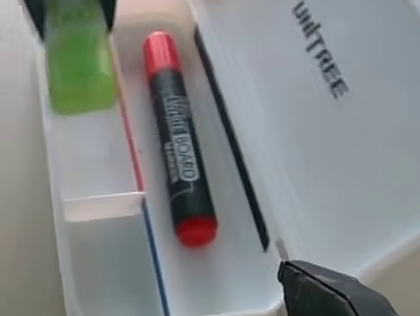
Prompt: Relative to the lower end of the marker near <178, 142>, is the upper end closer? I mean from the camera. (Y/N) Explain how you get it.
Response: Ends: upper <155, 32>; lower <199, 246>
Axis, lower to upper (right, down, forward): (-0.19, -0.76, 0.62)
Result: N

